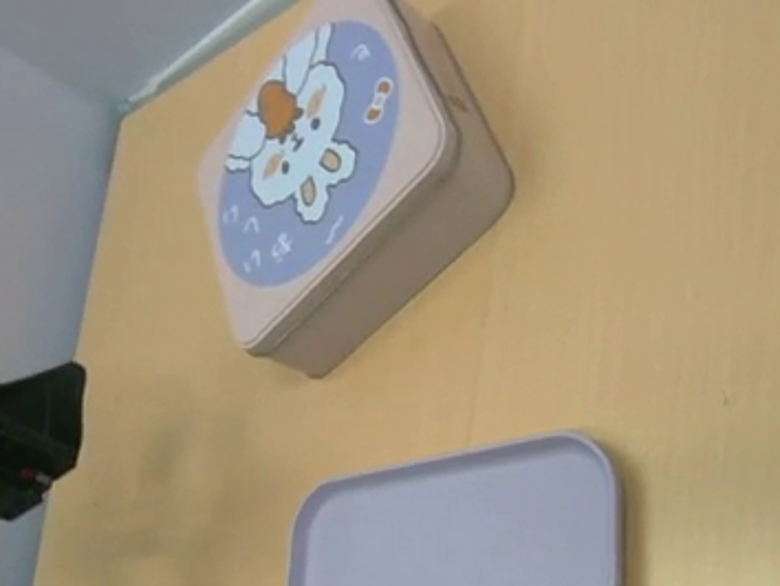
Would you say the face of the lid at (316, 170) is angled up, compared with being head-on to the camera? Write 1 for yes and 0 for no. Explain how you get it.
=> Normal (right, down, forward): (-0.67, -0.34, -0.66)
Result: 1
